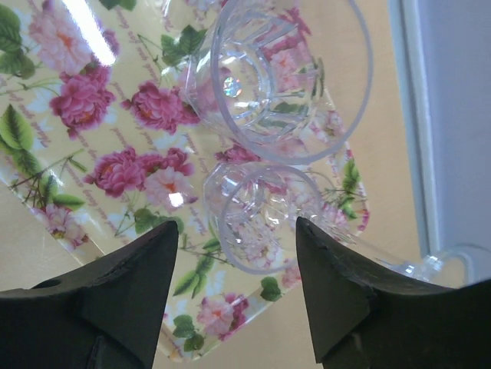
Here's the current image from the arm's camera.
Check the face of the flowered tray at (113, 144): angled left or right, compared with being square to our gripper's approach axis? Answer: right
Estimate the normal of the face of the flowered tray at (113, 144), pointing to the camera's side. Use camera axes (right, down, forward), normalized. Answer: x=0.37, y=0.24, z=-0.90
